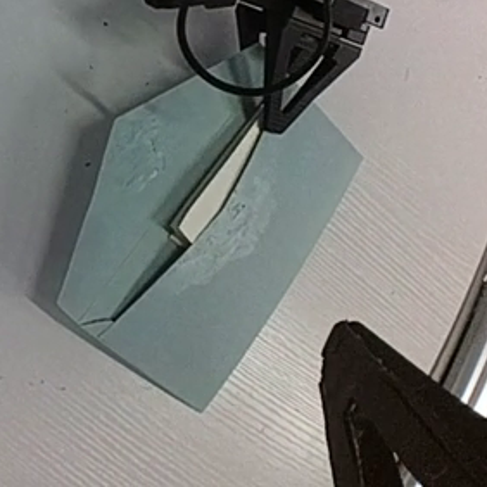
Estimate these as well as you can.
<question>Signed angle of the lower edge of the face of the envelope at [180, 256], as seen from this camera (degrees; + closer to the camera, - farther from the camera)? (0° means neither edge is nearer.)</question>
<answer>5</answer>
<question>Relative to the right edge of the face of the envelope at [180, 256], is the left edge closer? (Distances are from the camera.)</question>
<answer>Yes.</answer>
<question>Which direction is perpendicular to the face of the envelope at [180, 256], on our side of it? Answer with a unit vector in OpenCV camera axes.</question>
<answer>[0.39, -0.11, -0.91]</answer>
